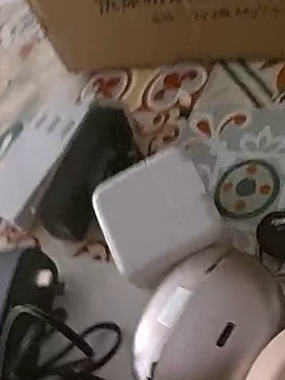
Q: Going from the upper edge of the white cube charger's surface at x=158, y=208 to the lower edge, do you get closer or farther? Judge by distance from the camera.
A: Closer.
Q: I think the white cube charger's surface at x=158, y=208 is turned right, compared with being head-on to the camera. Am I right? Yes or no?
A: No.
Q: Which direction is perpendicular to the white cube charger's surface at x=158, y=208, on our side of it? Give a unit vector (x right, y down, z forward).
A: x=-0.25, y=-0.49, z=-0.84
